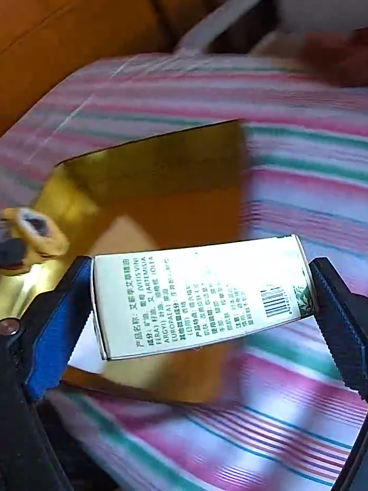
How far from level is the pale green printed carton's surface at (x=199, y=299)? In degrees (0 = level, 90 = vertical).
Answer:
35 deg
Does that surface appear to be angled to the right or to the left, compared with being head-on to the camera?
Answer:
right
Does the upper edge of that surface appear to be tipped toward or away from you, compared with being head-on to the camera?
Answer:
away
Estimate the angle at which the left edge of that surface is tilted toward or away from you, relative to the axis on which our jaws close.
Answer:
14 deg toward
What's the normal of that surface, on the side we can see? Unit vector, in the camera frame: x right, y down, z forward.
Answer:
x=0.21, y=-0.42, z=-0.88
